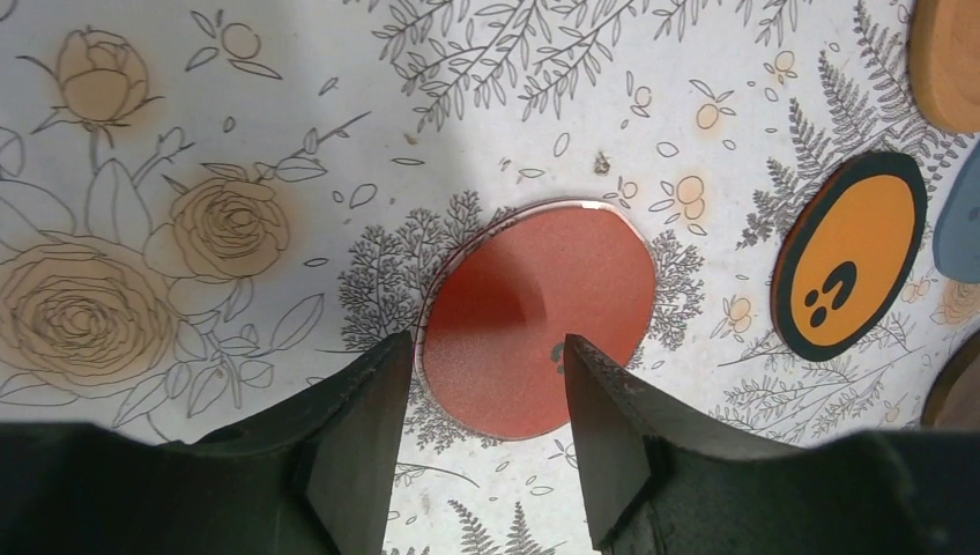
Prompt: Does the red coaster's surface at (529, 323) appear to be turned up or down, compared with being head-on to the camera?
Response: Down.

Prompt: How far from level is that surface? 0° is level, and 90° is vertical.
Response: 1°.

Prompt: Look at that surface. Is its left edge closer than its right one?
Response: Yes.

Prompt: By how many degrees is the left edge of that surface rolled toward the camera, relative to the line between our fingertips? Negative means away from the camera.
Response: 19

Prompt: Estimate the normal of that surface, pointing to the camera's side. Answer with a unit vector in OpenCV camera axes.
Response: (0.32, 0.33, -0.89)

